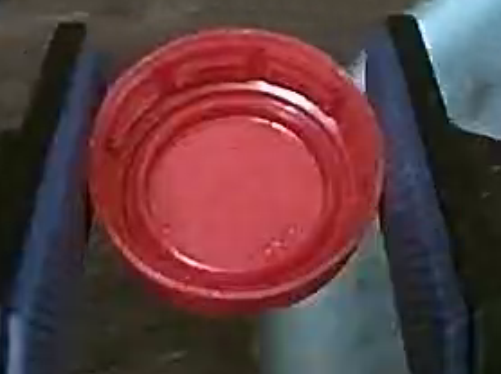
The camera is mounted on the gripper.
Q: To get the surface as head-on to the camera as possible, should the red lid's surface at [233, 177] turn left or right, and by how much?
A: turn it left by 4 degrees
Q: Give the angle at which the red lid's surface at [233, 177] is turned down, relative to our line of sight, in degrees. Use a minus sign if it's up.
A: -14
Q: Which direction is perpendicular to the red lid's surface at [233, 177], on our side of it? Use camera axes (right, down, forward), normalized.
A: (0.08, -0.23, -0.97)
